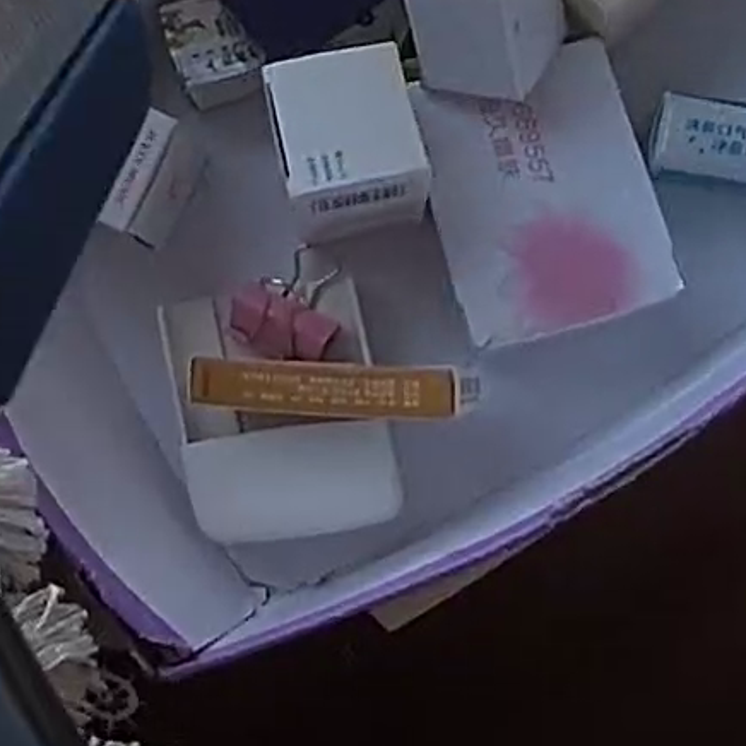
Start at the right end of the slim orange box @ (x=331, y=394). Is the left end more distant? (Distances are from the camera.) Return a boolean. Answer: true
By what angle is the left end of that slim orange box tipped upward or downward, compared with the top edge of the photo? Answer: up by 2°
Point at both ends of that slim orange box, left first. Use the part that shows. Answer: (x=183, y=384) and (x=479, y=395)
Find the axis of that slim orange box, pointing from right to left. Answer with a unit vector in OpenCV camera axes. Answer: (-0.94, 0.00, 0.34)
